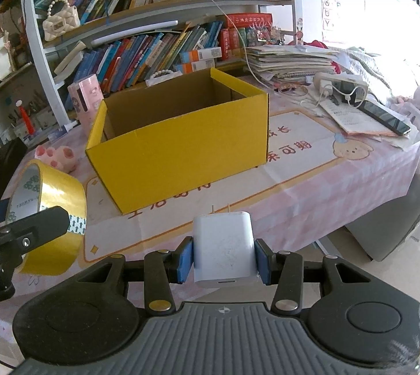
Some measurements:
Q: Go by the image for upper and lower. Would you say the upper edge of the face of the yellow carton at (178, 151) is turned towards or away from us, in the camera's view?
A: Towards.
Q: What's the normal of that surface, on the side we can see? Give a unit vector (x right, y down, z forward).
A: [0.27, 0.66, -0.70]
